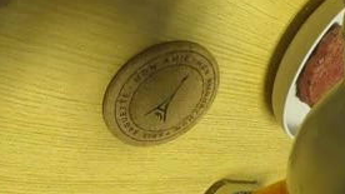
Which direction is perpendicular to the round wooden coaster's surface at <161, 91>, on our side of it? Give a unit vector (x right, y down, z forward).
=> [0.55, 0.52, -0.66]
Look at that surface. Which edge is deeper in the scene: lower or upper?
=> The lower edge.
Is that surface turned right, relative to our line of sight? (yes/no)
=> Yes.
